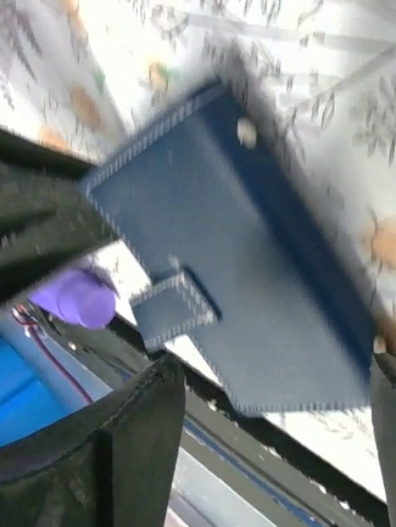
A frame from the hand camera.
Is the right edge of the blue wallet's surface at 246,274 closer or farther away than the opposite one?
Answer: closer
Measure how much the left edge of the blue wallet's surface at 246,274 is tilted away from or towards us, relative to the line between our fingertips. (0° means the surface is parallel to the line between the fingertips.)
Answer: away by 30°
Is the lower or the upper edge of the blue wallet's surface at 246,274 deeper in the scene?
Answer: lower
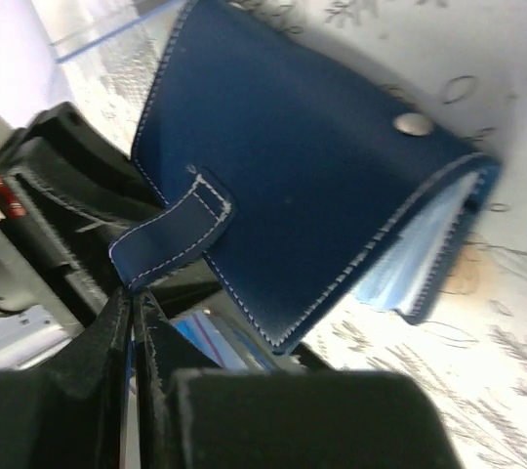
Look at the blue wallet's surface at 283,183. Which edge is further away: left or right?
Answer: left
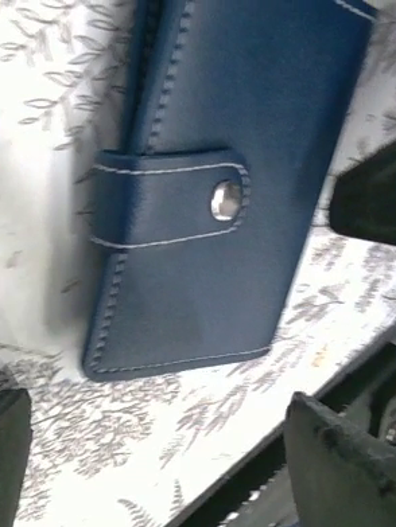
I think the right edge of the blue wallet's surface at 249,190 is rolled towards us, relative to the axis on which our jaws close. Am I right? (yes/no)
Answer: no
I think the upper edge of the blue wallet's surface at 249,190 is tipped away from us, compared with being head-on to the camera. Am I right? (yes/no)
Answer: no
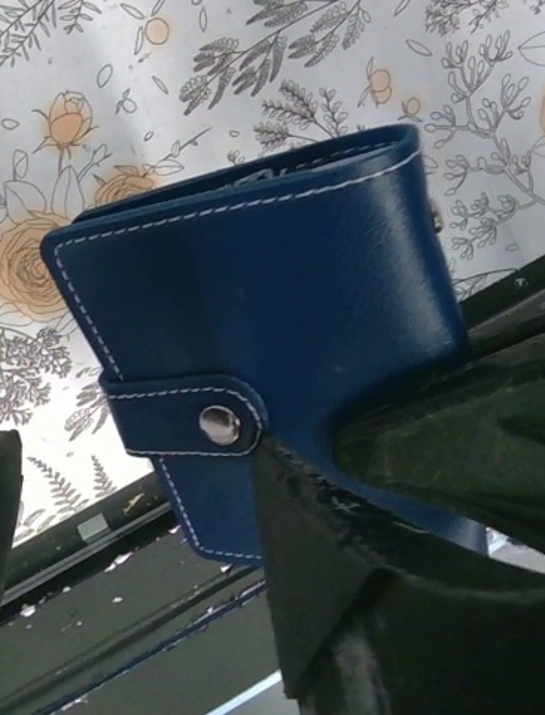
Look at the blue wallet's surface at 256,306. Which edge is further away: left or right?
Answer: left
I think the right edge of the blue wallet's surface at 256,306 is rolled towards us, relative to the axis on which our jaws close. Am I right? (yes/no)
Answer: yes
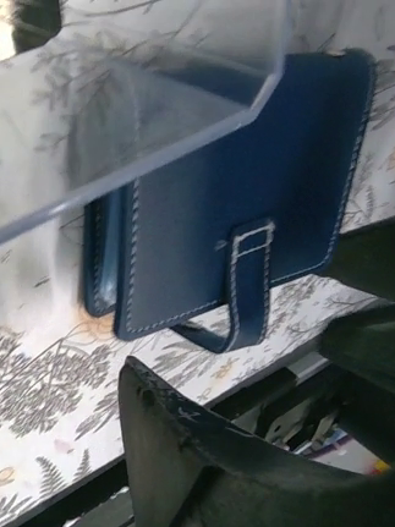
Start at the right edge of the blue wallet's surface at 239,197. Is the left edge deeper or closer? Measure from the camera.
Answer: closer
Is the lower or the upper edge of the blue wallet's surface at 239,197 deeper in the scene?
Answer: lower
